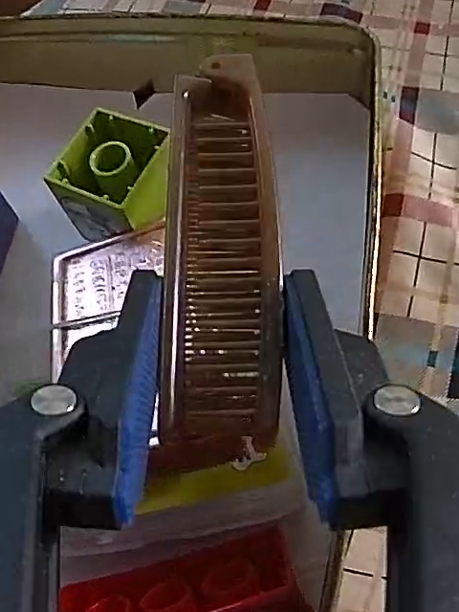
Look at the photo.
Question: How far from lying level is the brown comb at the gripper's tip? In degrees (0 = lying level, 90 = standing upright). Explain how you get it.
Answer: Ends: upper (220,54); lower (222,469)
Axis, lower to upper (right, down, forward): [-0.01, -0.95, 0.30]
Up: [-0.17, -0.39, -0.90]
Result: 6°.

